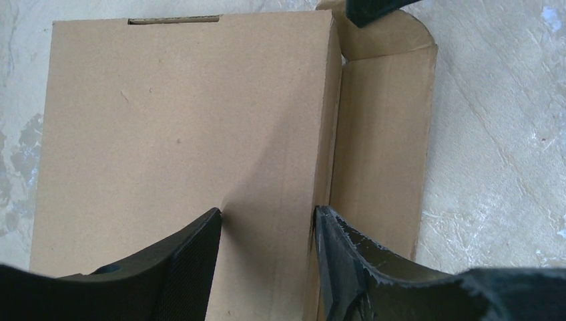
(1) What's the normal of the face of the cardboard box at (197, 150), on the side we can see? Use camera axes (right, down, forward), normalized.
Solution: [-0.26, -0.03, -0.97]
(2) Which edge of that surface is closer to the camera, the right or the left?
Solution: The right edge.
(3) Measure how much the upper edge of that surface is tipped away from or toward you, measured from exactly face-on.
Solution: 4 degrees away from me.
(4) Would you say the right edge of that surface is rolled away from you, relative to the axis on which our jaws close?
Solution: No.
